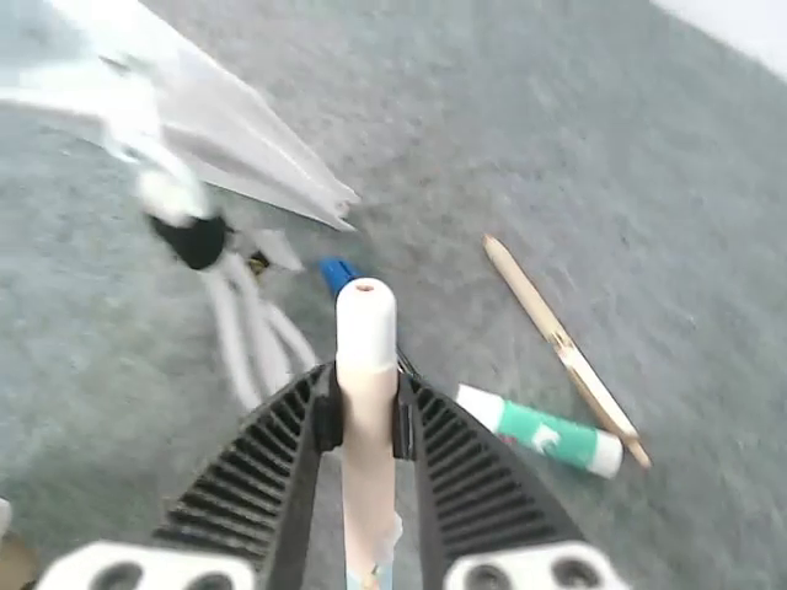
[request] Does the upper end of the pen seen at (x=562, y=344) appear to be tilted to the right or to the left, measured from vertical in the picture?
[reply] Left
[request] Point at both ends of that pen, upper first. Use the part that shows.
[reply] (x=486, y=234) and (x=648, y=468)
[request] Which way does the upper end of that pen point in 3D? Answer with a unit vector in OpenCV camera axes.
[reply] [-0.47, -0.81, 0.35]
